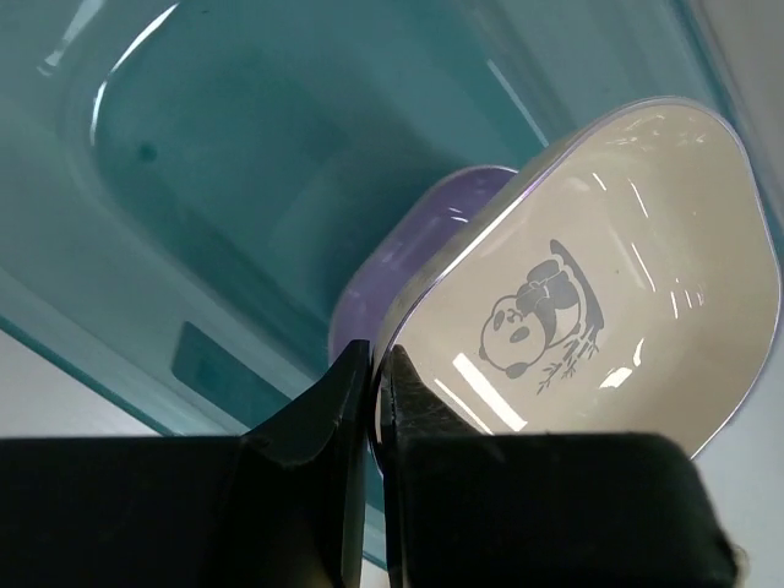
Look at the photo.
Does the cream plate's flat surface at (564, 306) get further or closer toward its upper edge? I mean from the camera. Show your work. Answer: Normal (right, down, forward): x=0.27, y=0.24, z=-0.93
Result: Closer
